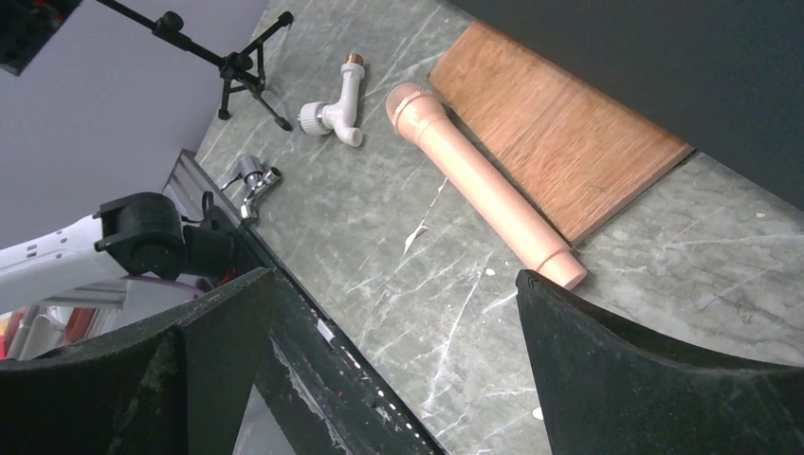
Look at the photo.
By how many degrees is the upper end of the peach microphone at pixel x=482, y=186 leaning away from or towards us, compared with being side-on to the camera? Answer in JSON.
{"direction": "away", "degrees": 31}
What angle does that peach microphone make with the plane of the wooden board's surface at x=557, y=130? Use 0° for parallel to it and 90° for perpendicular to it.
5 degrees
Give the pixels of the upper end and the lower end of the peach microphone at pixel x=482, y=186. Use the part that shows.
x=392, y=90 and x=575, y=284
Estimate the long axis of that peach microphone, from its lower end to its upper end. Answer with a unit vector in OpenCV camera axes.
[-0.51, -0.69, 0.51]
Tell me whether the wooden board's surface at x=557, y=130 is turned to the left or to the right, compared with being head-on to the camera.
left
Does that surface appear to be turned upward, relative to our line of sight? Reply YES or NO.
YES
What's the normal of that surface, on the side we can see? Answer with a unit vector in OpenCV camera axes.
[-0.62, -0.21, -0.76]
